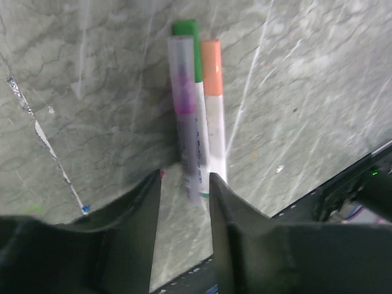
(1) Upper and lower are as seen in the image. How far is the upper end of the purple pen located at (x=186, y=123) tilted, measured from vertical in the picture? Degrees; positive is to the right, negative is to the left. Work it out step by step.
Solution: Ends: upper (x=179, y=35); lower (x=194, y=205)
Result: -5
